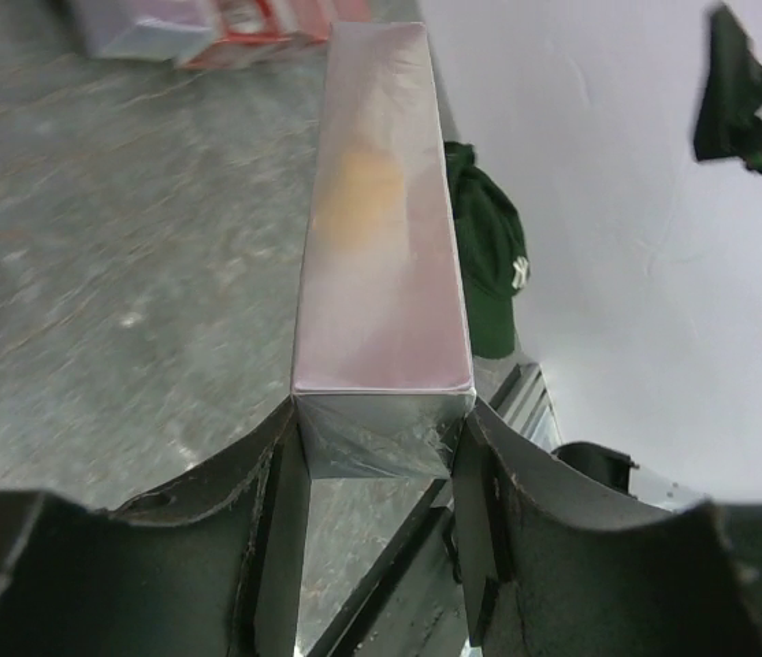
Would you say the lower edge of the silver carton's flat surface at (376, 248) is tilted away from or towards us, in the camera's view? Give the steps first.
Normal (right, down, forward): (0.02, -0.59, -0.81)
Result: Towards us.

